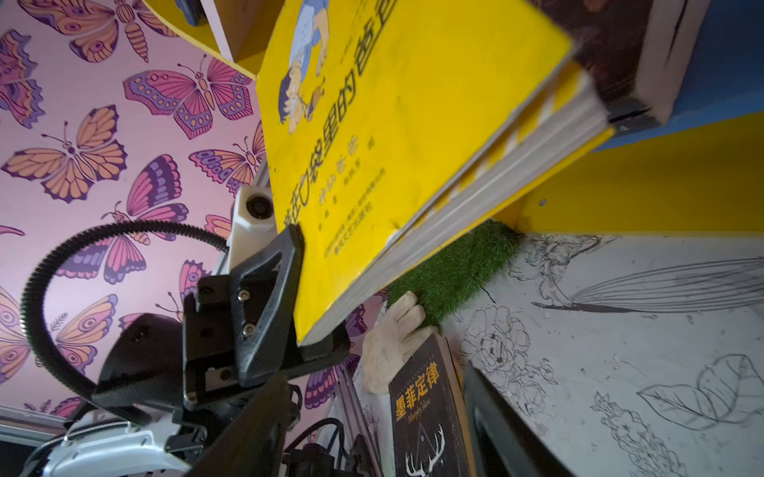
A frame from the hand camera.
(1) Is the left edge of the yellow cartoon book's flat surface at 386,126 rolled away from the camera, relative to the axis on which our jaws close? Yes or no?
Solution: yes
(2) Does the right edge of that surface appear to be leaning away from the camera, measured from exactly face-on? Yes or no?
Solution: no
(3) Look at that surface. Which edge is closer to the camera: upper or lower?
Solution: lower
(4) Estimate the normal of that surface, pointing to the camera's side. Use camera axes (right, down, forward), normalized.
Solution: [-0.79, -0.09, -0.61]
